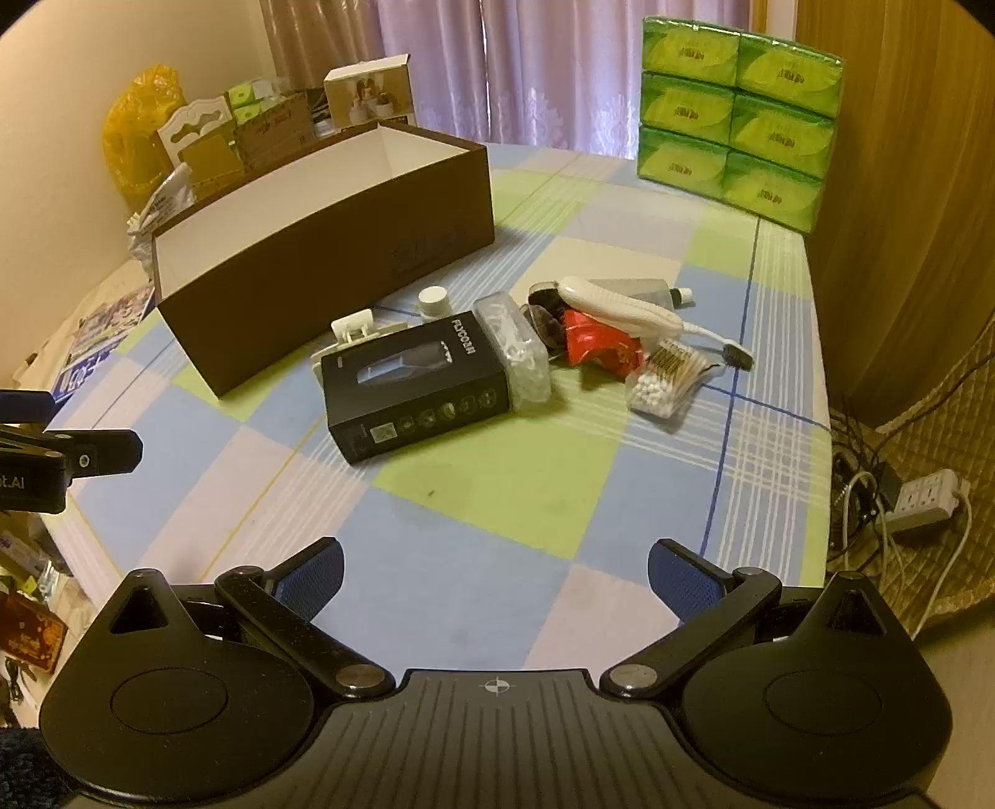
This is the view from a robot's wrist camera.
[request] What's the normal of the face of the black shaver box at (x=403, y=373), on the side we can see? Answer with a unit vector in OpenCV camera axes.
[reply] (-0.06, -0.66, -0.75)
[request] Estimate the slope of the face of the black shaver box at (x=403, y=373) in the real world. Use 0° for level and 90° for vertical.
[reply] 2 deg
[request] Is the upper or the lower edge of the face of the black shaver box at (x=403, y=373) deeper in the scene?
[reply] the upper edge
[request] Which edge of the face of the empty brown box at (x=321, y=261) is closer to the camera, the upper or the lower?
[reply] the upper edge
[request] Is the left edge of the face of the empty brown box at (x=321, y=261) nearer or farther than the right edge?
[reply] nearer
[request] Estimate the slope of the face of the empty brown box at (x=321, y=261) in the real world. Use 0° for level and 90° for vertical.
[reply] 90 deg
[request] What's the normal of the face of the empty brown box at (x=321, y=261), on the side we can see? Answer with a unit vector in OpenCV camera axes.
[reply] (0.62, 0.58, -0.54)
